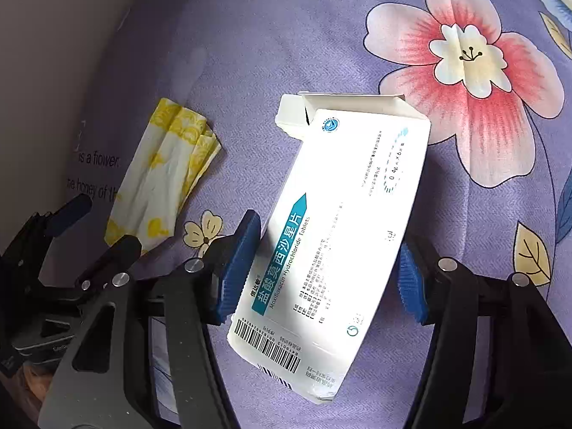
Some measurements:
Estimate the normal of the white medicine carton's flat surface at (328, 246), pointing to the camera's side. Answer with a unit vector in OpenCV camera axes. [-0.46, -0.22, -0.86]
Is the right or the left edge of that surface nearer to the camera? right
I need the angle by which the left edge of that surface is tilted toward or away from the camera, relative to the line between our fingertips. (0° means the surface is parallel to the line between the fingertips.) 20 degrees away
